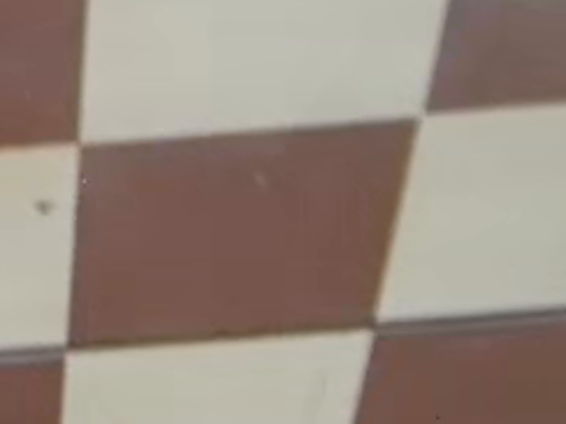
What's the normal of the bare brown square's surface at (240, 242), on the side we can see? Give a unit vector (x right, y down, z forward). [0.28, 0.82, -0.51]
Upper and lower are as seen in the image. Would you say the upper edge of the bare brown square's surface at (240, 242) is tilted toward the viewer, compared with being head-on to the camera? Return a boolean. true
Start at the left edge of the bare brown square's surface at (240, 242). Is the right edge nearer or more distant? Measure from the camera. more distant
